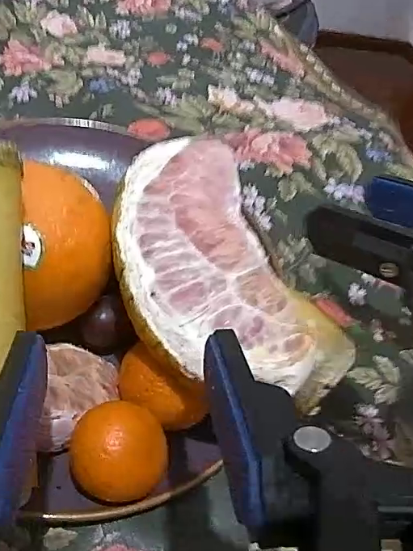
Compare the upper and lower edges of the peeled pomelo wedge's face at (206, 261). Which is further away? upper
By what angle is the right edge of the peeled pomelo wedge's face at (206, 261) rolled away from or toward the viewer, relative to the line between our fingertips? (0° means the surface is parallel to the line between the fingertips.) away by 2°
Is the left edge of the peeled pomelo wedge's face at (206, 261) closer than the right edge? yes
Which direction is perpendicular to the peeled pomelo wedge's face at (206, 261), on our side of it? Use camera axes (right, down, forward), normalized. x=0.17, y=-0.55, z=-0.82
